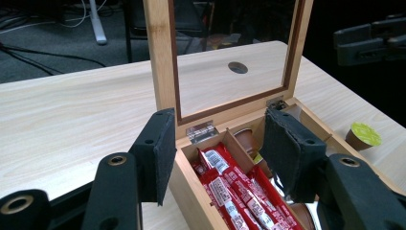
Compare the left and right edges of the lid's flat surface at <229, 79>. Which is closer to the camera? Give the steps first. Normal (right, down, forward): [0.56, 0.38, -0.74]
Result: left
